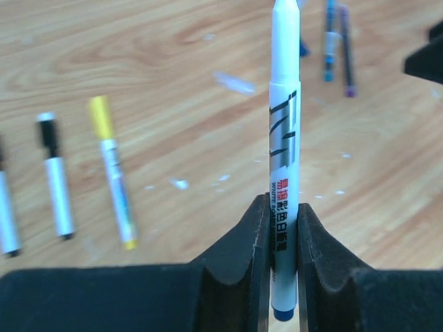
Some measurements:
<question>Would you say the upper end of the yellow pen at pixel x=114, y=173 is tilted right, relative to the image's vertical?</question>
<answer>no</answer>
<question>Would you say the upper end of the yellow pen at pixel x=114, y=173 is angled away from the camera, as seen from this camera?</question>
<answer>yes</answer>
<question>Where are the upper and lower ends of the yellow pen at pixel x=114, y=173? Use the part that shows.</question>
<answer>x=97, y=96 and x=131, y=249</answer>
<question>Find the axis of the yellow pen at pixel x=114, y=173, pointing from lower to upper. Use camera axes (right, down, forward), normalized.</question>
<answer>x=-0.25, y=-0.96, z=0.15</answer>
